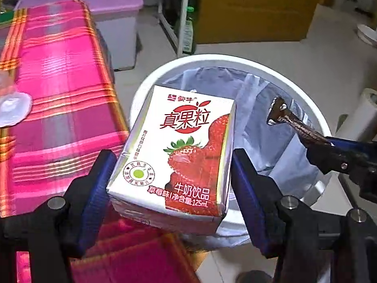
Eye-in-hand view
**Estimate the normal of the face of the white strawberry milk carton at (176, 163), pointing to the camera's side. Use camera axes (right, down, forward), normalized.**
[0.07, -0.57, -0.82]

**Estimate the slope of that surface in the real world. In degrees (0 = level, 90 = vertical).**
5°

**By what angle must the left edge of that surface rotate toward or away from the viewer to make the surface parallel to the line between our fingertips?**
turn it 1° away from the viewer

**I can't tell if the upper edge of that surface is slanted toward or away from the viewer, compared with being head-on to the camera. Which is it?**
away from the viewer

